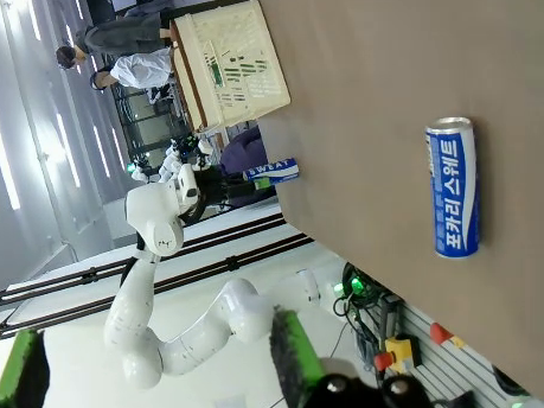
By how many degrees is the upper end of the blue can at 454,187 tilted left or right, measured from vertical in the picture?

Left by 4 degrees.

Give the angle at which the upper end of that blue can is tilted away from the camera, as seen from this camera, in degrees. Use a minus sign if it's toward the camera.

-20

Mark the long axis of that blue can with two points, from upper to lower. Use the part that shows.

446,117 and 457,258

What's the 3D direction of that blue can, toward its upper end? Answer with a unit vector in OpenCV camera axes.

(-0.21, -0.93, -0.31)

